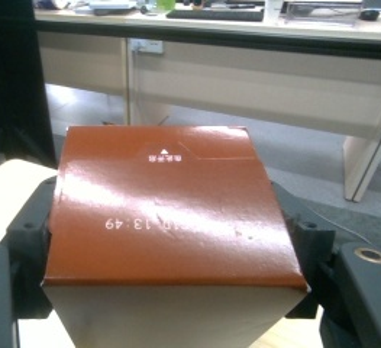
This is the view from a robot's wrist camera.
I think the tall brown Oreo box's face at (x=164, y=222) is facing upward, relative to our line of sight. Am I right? Yes.
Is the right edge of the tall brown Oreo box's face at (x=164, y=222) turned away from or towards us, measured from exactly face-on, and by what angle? 5° away from us.
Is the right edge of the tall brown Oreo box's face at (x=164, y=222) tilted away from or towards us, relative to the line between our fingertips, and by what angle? 1° towards us.
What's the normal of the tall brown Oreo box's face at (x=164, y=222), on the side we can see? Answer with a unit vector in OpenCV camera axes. x=0.13, y=-0.67, z=-0.73
